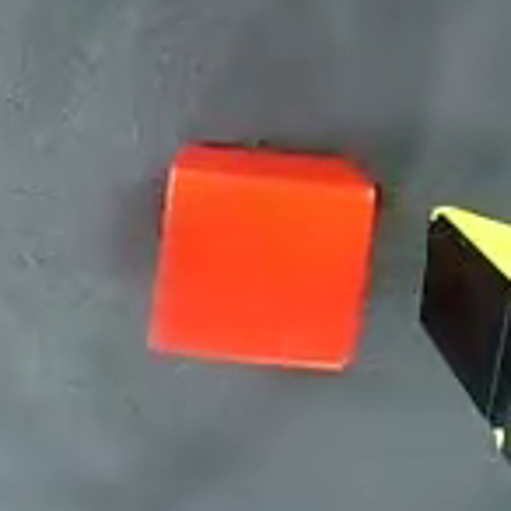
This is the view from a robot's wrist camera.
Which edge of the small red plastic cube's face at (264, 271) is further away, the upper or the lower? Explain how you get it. Normal (right, down, forward): [-0.01, 0.25, -0.97]
Result: the lower edge
